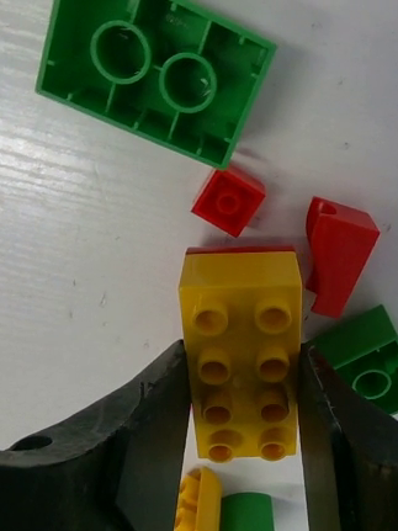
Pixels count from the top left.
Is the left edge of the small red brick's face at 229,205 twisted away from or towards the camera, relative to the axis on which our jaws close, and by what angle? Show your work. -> Normal (right, down, forward): x=-0.05, y=0.34, z=-0.94
Line between the fingertips: x=0.99, y=0.00, z=-0.14
Result: Towards the camera by 5°.
